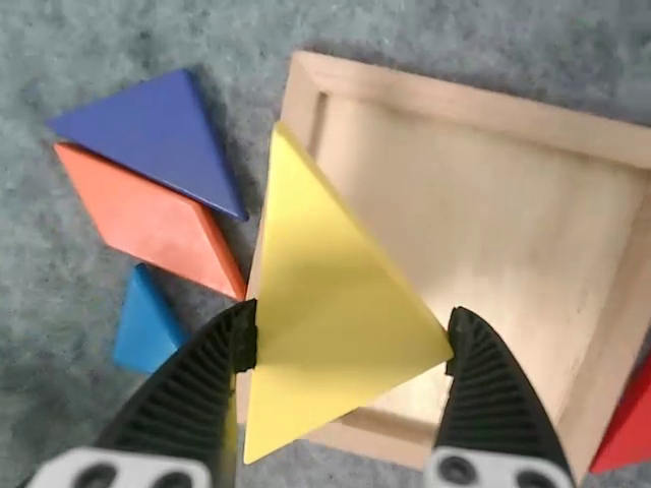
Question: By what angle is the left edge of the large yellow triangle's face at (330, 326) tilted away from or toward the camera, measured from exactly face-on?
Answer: away by 1 degree

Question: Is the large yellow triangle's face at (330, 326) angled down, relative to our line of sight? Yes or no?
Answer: yes

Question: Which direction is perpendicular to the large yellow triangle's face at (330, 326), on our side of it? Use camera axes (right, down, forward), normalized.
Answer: (-0.02, 0.43, -0.90)

